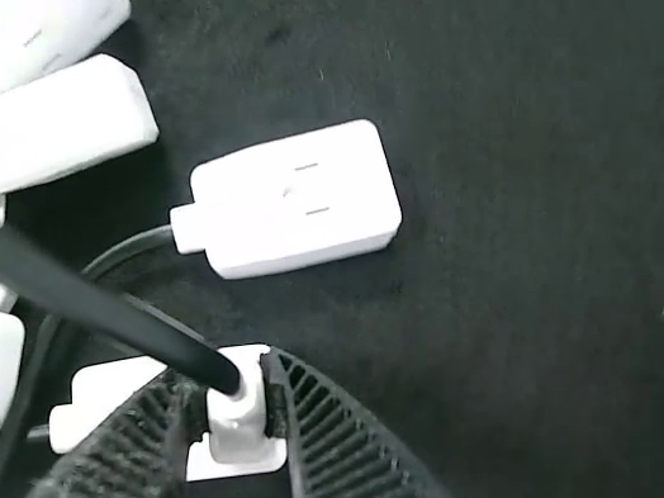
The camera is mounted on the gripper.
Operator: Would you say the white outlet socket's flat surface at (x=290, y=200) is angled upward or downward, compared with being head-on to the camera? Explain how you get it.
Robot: Normal (right, down, forward): x=0.03, y=-0.15, z=-0.99
Result: Upward.
